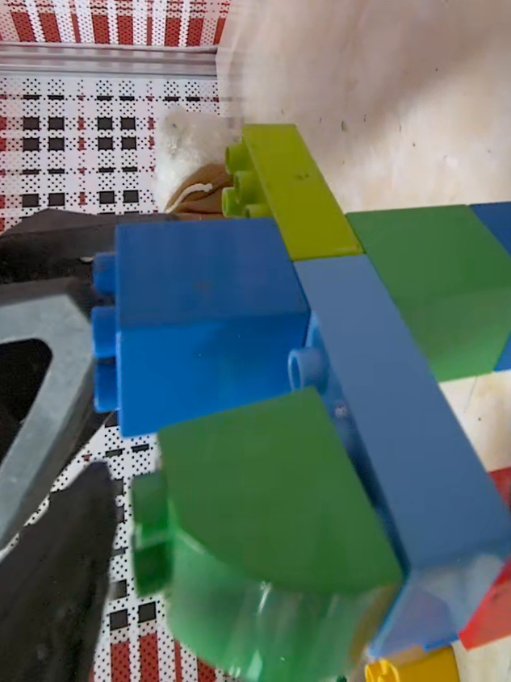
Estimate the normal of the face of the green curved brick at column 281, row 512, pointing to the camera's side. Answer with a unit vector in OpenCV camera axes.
(0.04, -0.63, -0.77)

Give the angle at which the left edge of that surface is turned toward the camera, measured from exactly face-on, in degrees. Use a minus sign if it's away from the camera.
5

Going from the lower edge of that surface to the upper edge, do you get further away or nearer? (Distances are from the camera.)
Further away

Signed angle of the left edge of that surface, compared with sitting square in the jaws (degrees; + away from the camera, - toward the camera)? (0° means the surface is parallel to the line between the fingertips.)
-5

